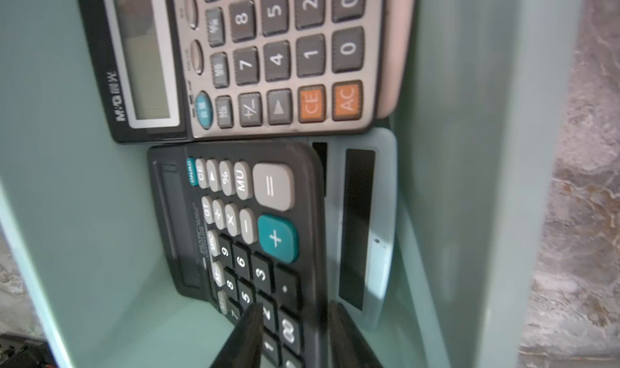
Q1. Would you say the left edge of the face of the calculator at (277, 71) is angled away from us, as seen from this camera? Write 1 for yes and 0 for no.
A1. 1

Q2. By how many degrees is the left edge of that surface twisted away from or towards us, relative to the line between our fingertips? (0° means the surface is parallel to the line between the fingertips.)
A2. 17° away

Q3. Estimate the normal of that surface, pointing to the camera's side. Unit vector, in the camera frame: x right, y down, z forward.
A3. (-0.25, 0.23, -0.94)

